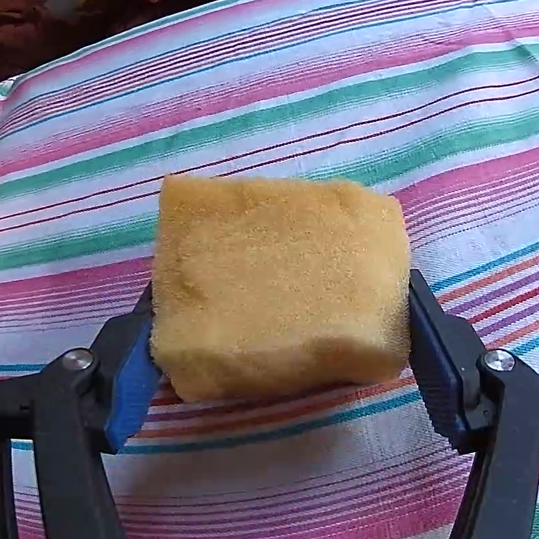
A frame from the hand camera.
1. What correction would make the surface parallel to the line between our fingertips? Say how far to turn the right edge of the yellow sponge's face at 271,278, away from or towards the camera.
turn it 1 degree away from the camera
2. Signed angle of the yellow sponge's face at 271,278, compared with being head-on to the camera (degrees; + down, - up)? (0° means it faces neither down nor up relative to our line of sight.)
-28
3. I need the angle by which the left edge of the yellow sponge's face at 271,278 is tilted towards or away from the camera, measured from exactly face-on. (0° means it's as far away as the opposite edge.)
3 degrees away
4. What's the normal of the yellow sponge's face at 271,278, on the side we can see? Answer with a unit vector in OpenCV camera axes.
(-0.05, -0.49, -0.87)
